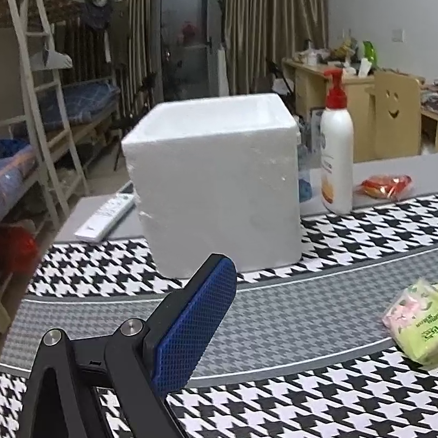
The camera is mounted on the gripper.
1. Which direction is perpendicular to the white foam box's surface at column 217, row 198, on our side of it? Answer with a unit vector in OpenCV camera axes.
[-0.02, 0.51, -0.86]
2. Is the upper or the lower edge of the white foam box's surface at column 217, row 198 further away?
the lower edge
